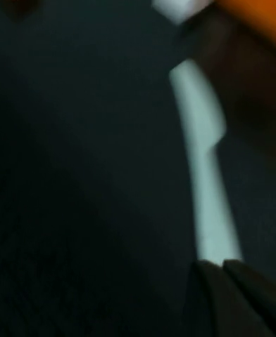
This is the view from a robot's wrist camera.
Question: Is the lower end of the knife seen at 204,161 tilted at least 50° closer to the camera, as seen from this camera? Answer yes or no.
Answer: no

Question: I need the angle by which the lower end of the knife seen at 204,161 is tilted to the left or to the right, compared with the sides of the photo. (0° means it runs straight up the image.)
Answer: 7° to the right

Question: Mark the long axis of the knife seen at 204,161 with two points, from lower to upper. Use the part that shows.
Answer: 218,264 and 192,58

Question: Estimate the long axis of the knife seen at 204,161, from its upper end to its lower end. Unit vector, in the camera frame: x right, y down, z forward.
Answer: (0.05, 0.91, -0.42)

